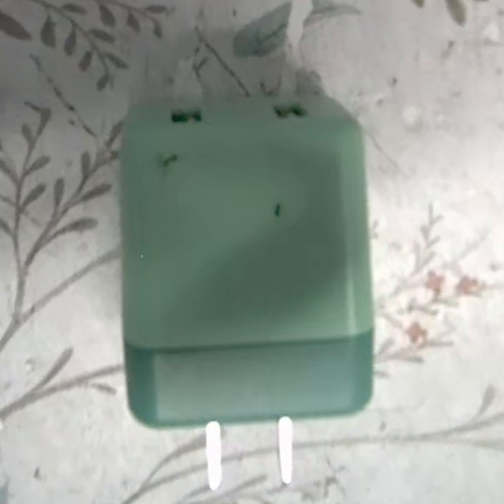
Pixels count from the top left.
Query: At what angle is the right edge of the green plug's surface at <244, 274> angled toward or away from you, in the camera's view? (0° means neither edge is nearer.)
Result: 3° away from me
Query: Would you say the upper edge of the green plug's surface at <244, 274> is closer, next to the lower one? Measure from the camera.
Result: Yes
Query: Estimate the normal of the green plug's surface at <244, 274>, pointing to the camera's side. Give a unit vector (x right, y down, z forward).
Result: (0.06, 0.29, -0.95)
